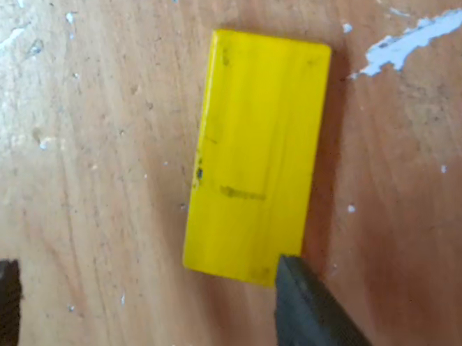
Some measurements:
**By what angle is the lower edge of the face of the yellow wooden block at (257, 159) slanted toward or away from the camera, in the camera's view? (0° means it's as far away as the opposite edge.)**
away by 20°

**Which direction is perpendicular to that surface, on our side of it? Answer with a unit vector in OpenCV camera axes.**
[0.05, 0.36, -0.93]

